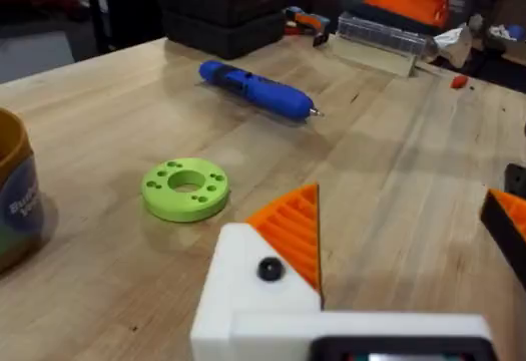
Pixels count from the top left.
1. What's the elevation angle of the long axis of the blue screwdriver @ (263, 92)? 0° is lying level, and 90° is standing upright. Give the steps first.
Ends: left (200, 66); right (322, 116)
Axis, right to left (right, down, forward): (-0.81, -0.41, 0.43)
Up: (0.08, -0.78, -0.62)
Result: 0°.
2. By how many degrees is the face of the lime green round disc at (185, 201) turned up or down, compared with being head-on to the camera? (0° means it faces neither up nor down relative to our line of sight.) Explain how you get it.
Normal (right, down, forward): (0.06, -0.77, -0.63)
Result: Up by 48°.
